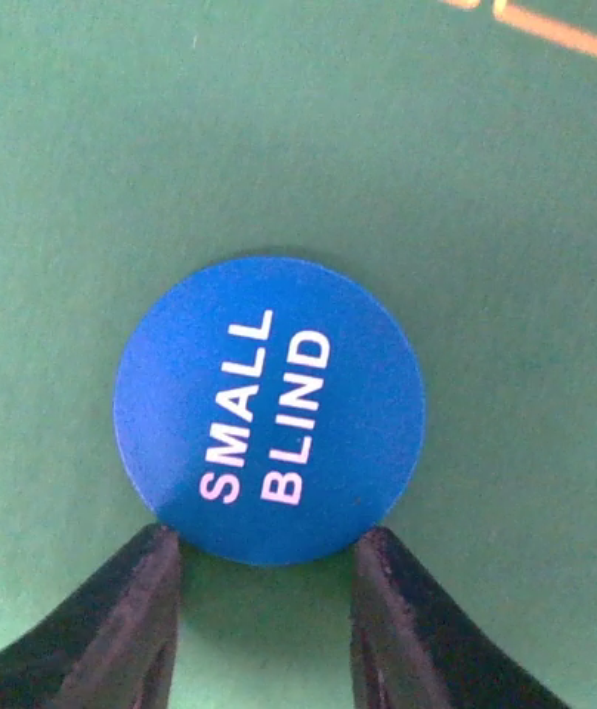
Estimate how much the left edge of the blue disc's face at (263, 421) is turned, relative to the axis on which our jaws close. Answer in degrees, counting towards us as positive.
0
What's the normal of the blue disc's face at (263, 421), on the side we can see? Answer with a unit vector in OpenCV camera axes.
x=0.04, y=0.06, z=-1.00
